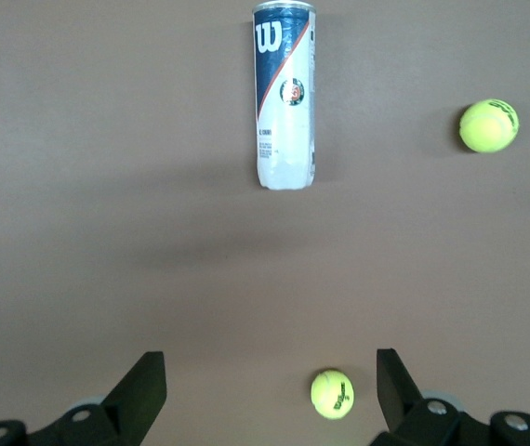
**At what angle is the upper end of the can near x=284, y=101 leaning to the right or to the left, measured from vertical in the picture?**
2° left

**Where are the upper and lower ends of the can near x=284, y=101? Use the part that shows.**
x=281, y=0 and x=287, y=189

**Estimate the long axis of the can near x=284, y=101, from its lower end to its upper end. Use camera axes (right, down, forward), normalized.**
(-0.05, -0.96, -0.27)

